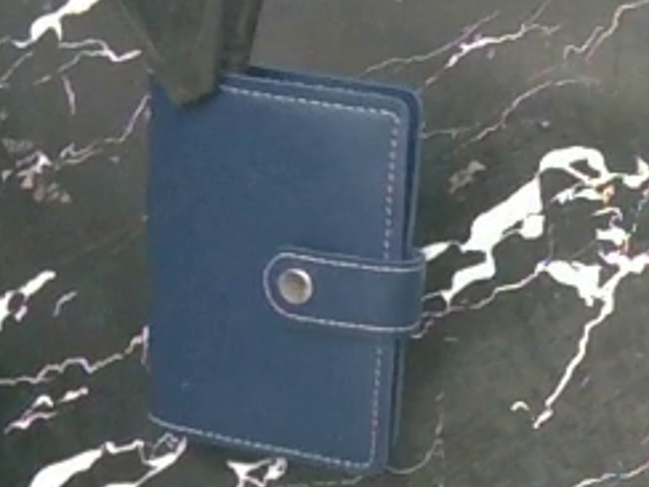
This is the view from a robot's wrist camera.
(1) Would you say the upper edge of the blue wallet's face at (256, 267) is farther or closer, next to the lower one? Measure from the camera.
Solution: closer
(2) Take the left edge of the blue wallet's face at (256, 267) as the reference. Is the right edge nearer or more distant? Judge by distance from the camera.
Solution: nearer
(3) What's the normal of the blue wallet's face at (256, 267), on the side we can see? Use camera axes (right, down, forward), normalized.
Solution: x=-0.47, y=0.27, z=-0.84
